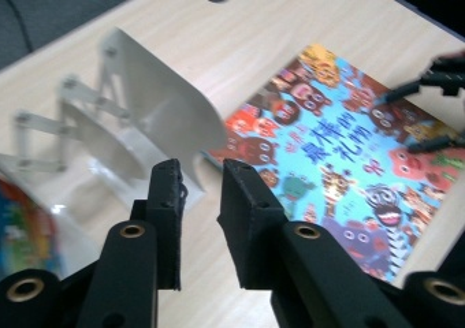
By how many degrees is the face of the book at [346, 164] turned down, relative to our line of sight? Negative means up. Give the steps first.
Normal (right, down, forward): x=0.19, y=-0.43, z=-0.88
Result: -29
